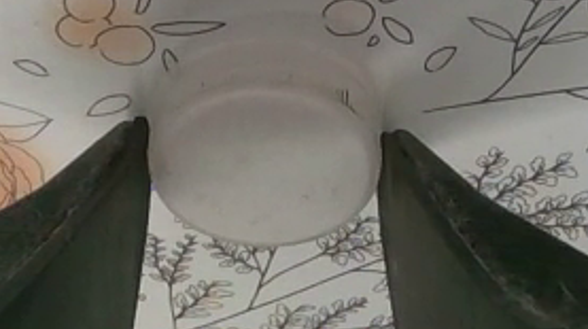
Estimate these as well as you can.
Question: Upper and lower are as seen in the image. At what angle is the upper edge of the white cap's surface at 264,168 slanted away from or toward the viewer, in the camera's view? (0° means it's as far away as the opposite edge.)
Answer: toward by 41°

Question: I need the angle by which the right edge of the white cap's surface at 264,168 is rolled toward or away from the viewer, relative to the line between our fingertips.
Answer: toward by 1°

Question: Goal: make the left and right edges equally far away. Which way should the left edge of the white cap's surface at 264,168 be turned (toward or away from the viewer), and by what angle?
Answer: turn it toward the viewer by 2°

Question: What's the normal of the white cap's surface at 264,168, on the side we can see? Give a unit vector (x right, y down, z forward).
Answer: [0.00, 0.65, -0.76]

